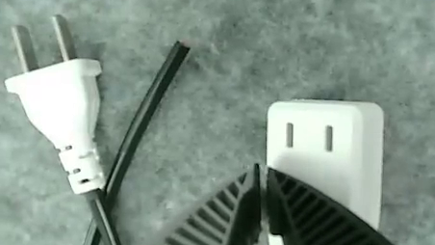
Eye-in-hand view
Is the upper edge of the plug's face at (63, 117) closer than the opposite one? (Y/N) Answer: Y
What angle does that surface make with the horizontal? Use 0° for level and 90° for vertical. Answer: 6 degrees
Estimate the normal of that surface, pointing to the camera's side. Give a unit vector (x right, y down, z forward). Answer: x=-0.05, y=0.16, z=-0.99
